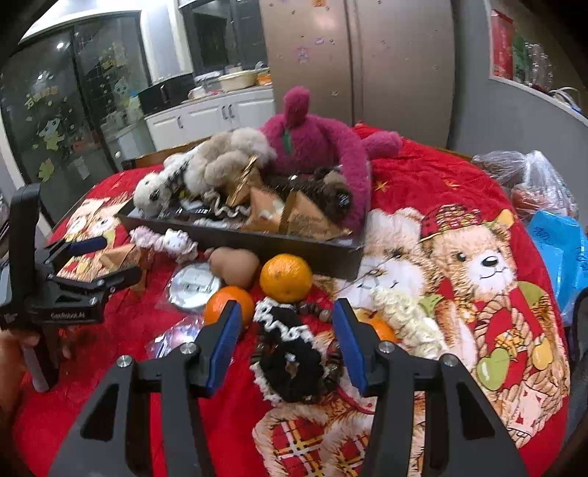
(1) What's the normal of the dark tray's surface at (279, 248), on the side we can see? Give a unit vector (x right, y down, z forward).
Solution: x=-0.29, y=0.64, z=-0.71
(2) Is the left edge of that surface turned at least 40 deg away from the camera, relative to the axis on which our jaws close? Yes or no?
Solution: no
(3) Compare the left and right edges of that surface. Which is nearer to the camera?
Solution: right
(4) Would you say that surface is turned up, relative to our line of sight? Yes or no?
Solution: no
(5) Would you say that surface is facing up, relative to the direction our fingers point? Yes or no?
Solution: no
